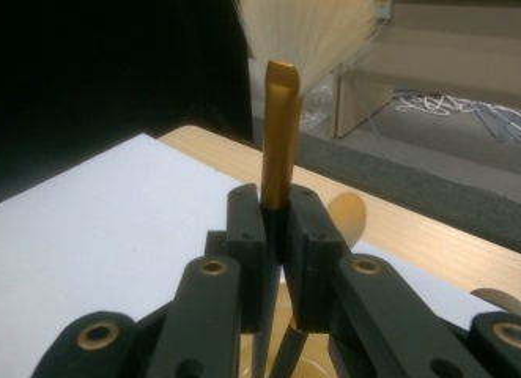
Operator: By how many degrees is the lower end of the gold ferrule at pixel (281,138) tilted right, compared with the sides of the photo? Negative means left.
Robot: -4
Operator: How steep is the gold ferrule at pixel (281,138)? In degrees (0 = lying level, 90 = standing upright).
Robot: 80°.
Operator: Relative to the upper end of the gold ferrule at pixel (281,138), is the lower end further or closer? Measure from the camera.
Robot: Further.
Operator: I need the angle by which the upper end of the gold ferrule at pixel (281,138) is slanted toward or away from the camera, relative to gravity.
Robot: Away by 9°.
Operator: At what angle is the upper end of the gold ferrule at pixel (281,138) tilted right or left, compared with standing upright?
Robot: Right by 3°.
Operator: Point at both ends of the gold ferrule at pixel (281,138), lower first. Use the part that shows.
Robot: (276,209) and (287,62)
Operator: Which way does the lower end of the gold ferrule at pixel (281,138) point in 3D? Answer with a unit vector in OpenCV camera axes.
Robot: [-0.04, 0.88, 0.47]
